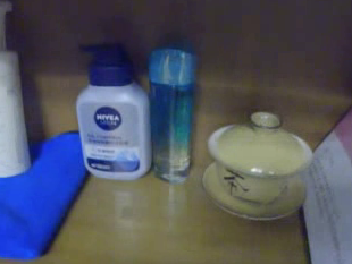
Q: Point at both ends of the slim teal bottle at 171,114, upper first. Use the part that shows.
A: 172,48 and 170,181
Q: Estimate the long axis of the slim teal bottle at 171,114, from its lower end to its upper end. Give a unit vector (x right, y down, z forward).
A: x=0.02, y=-0.81, z=-0.58
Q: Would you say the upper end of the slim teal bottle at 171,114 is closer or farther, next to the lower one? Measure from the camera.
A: Closer
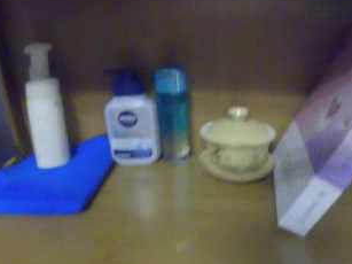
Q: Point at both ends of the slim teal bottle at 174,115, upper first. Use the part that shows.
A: 169,67 and 178,163
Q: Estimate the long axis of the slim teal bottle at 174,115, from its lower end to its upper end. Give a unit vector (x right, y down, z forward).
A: x=-0.06, y=-0.87, z=-0.49
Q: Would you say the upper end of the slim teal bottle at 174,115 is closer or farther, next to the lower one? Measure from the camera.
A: Closer
